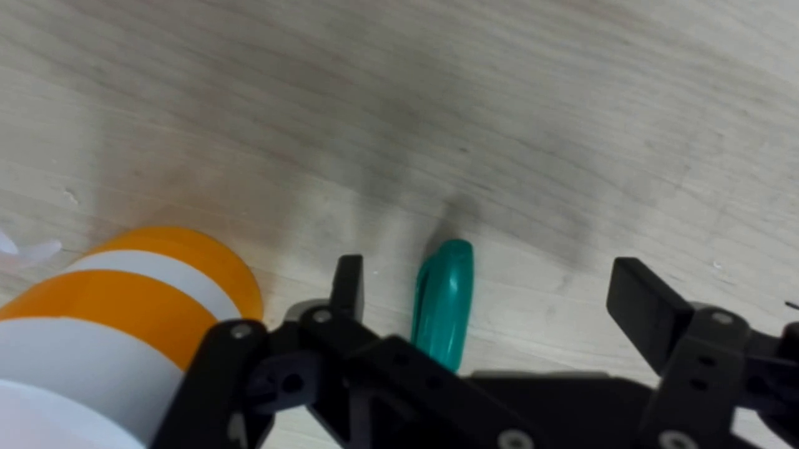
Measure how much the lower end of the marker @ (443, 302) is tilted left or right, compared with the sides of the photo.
6 degrees left
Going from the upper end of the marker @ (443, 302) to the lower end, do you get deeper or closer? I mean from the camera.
Deeper
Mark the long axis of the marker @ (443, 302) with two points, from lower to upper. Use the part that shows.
(436, 370) and (450, 238)
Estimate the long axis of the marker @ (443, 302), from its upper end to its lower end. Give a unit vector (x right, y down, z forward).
(-0.07, 0.96, 0.25)
